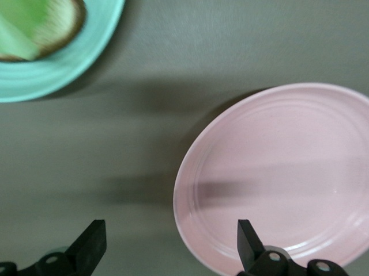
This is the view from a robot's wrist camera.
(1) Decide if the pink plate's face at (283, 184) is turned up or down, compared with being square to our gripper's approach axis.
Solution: down
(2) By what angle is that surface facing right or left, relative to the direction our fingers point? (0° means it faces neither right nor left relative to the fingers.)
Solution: 1° right
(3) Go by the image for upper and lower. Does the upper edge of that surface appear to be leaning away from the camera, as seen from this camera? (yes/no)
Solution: no
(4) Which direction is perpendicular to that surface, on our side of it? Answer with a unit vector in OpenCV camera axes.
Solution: (0.00, 0.31, -0.95)
